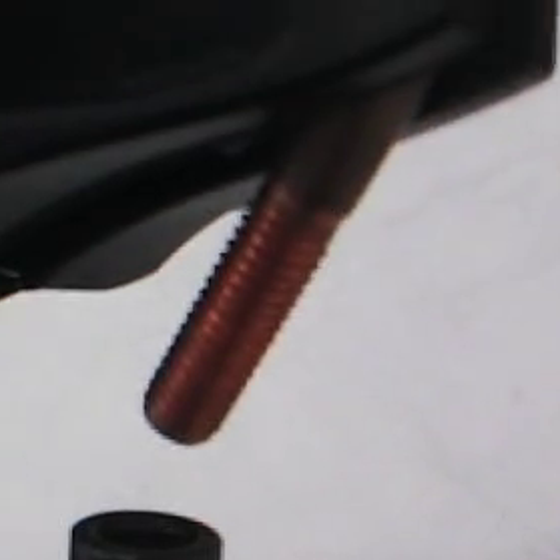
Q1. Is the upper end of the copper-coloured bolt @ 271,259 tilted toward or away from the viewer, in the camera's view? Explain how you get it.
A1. Ends: upper 390,64; lower 164,435
Axis, lower to upper (right, down, forward): [0.51, -0.82, -0.25]
Result: Toward

